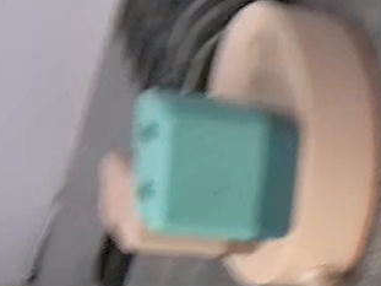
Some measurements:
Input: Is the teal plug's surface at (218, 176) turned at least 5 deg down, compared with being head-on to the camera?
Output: yes
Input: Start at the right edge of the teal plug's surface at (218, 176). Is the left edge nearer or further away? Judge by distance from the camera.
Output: nearer
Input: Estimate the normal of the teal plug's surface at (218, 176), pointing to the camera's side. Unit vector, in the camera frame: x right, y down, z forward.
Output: x=0.30, y=0.19, z=-0.93
